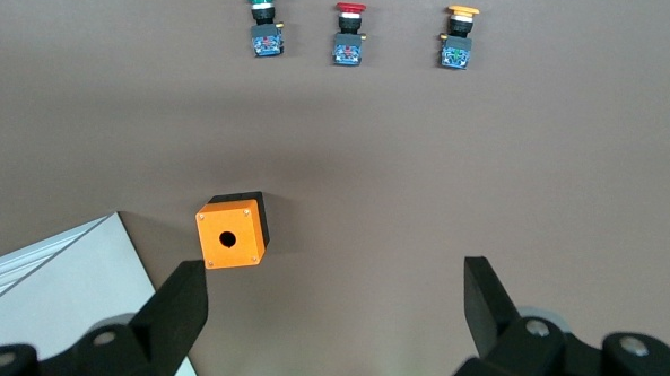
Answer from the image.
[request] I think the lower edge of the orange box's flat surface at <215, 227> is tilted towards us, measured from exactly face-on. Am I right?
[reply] No
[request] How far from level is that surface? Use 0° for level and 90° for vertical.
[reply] 2 degrees
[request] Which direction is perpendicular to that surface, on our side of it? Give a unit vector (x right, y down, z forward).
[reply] [-0.06, 0.33, -0.94]
